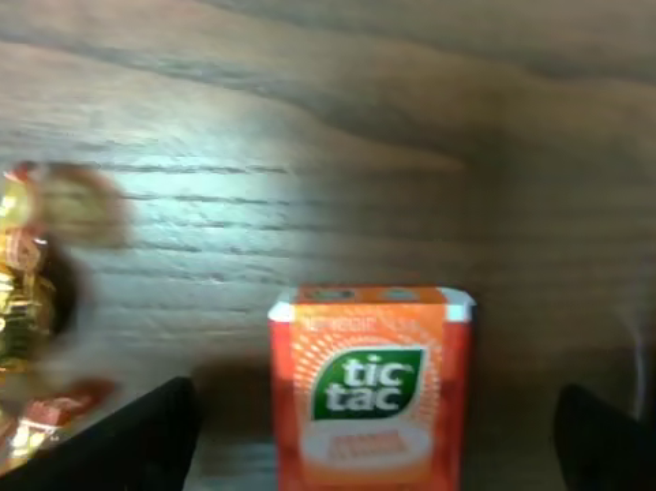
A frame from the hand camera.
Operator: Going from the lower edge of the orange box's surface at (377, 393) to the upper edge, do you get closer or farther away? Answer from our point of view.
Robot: Closer.
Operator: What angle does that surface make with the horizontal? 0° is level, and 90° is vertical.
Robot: 1°.
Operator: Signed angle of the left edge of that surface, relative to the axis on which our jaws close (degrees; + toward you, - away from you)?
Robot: 8
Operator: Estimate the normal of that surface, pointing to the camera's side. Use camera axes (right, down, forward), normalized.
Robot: x=-0.01, y=0.13, z=-0.99
